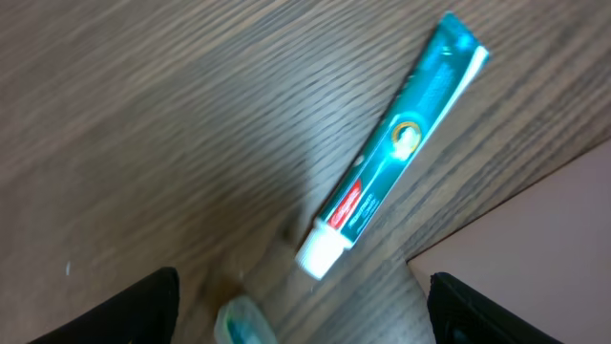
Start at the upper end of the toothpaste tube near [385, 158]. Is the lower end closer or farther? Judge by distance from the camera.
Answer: closer
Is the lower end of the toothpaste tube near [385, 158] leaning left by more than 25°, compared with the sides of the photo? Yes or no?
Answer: yes
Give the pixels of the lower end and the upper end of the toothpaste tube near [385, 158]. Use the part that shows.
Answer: [306, 271] and [476, 26]
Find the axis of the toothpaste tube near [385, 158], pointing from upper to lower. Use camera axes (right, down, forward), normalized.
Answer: [-0.59, 0.80, -0.12]
